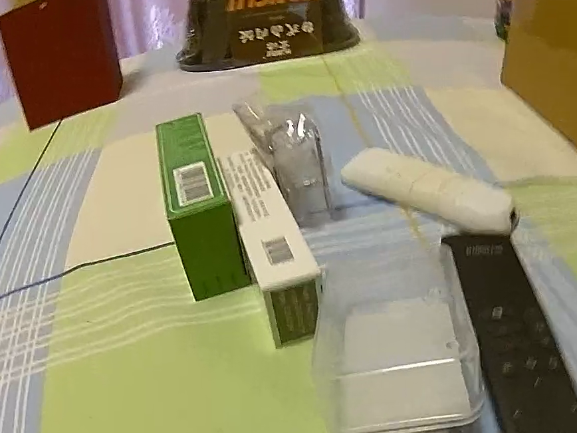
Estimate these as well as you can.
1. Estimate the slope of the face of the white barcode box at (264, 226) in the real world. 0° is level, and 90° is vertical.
1°
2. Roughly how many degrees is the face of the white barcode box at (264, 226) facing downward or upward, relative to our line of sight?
53° upward
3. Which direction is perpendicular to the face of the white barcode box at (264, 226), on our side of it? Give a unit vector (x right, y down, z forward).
(-0.11, -0.80, -0.59)
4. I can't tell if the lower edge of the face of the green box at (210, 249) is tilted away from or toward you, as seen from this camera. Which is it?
away from me
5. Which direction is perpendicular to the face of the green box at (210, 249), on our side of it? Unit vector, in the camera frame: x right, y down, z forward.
(0.22, 0.51, -0.83)
